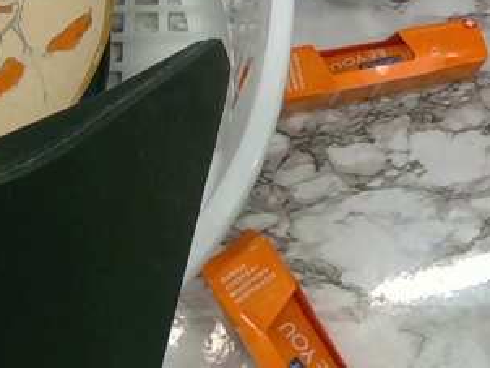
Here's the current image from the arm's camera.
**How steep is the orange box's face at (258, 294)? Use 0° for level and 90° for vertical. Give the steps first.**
Normal (right, down, forward): (0.11, -0.36, -0.93)
Up: (0.04, -0.29, -0.96)
Result: 6°

